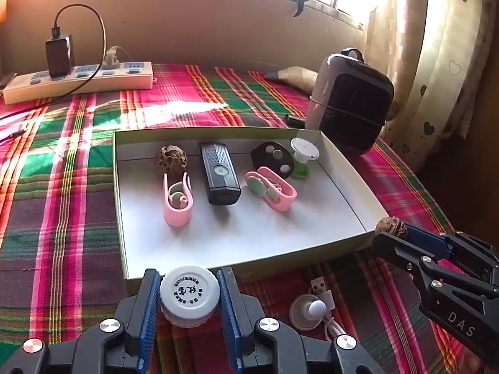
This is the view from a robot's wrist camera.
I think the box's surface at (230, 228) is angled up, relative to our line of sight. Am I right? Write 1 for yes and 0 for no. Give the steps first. Normal (right, down, forward): (0.29, -0.70, -0.66)
Result: 1
